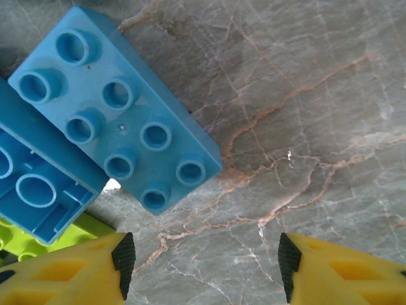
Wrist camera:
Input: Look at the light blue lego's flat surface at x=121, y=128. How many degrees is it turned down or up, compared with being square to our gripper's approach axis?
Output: up by 4 degrees
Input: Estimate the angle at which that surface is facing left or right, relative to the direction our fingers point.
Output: right by 2 degrees
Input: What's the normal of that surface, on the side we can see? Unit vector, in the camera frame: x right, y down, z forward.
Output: [0.02, 0.38, -0.92]
